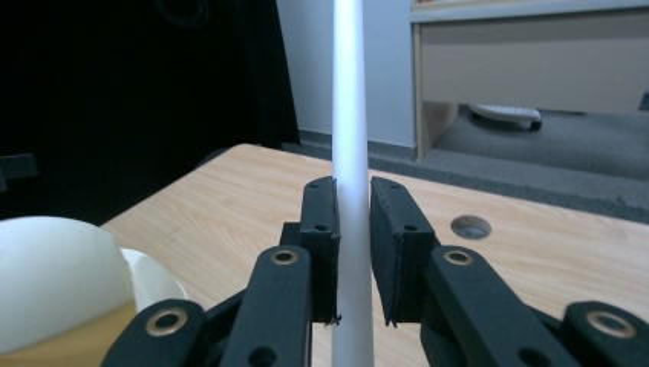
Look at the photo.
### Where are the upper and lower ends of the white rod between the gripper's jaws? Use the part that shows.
(348, 0) and (356, 366)

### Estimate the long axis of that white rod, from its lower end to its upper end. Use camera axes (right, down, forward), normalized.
x=0.00, y=-0.97, z=0.25

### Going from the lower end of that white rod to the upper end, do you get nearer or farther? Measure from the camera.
farther

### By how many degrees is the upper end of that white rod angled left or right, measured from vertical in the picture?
left by 1°

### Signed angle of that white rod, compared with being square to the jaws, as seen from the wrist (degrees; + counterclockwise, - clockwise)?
0

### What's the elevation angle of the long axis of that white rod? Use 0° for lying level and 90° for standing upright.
41°

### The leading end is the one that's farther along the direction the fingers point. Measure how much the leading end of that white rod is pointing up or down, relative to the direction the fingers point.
up by 58°

